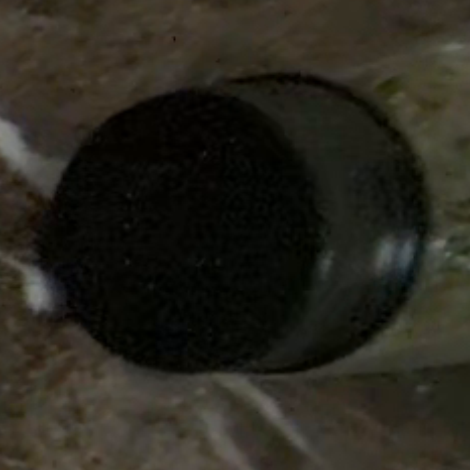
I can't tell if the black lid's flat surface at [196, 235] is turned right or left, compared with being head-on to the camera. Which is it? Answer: Left
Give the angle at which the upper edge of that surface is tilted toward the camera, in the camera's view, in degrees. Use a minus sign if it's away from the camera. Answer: 6
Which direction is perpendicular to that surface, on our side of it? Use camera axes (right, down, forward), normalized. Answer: (-0.68, 0.07, -0.73)
